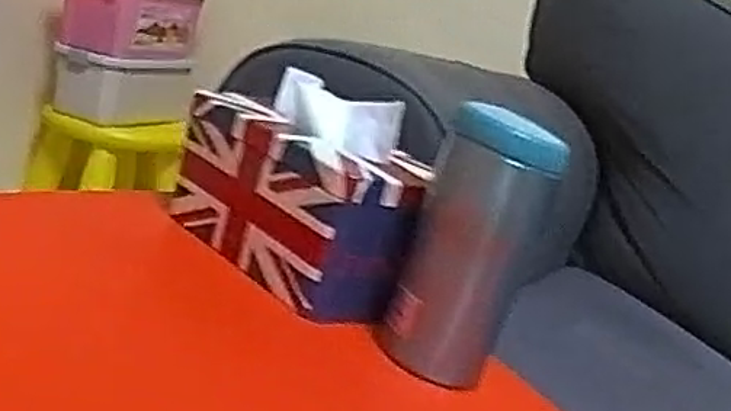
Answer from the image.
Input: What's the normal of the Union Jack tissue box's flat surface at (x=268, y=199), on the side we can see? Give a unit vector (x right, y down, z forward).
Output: (-0.71, -0.04, -0.70)
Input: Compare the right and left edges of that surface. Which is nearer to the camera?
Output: Right
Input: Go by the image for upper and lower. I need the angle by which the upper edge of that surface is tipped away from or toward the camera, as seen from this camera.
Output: Away by 2°
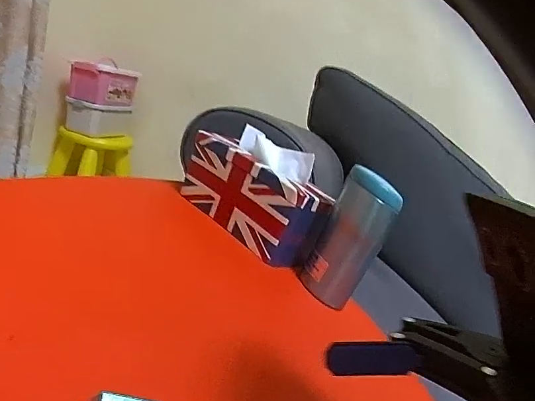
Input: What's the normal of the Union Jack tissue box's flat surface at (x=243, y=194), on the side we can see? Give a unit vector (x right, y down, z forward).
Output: (-0.56, -0.05, -0.83)
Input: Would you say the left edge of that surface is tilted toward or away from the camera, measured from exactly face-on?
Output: Away
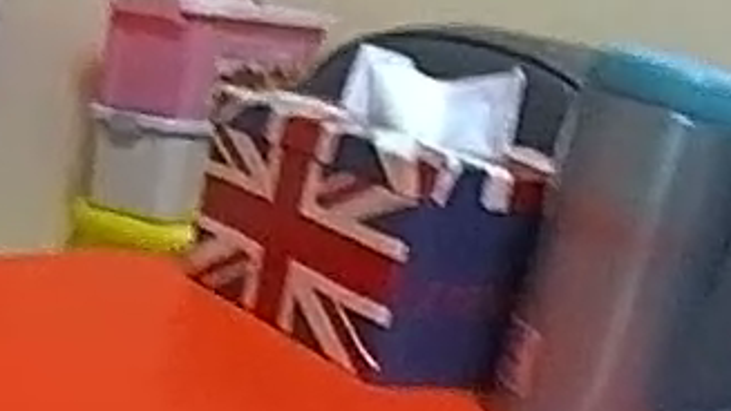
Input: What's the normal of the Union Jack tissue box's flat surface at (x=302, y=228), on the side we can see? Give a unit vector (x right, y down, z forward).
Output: (-0.82, -0.06, -0.56)
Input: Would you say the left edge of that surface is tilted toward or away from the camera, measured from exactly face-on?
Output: Away
